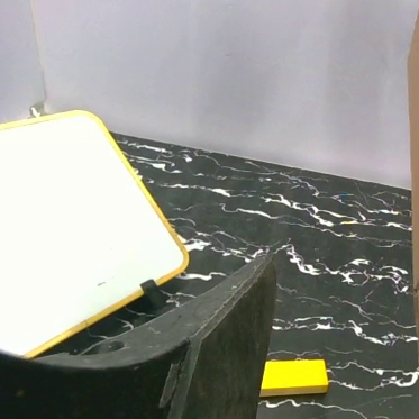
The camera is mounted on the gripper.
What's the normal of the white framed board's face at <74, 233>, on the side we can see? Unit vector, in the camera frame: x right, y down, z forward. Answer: [0.41, -0.42, -0.81]
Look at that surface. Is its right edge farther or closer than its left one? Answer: Farther
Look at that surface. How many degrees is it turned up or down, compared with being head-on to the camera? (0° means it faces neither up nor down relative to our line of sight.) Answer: 23° up
